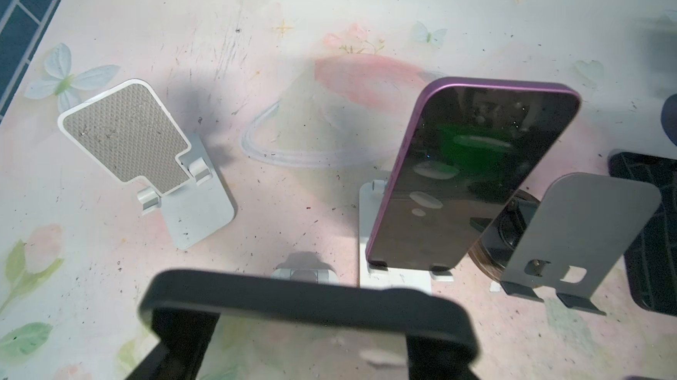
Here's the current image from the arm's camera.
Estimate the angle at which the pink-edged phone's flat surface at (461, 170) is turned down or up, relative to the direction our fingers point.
14 degrees down
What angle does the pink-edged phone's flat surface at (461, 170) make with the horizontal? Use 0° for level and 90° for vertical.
61 degrees
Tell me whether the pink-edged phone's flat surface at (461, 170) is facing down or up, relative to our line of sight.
Down
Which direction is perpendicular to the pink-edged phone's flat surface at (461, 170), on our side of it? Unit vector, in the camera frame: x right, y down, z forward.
(0.03, 0.72, -0.69)
